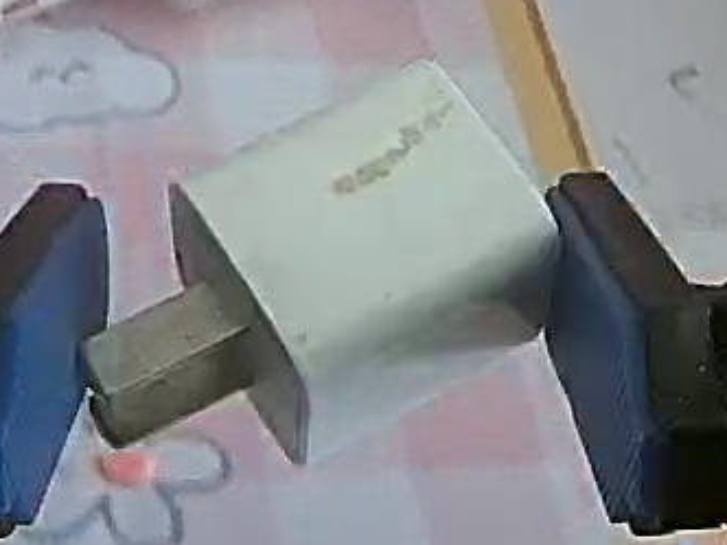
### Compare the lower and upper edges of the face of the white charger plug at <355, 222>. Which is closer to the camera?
lower

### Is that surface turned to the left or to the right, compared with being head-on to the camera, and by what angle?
right by 4°

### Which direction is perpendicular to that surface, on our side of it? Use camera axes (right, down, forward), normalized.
x=0.06, y=-0.49, z=-0.87

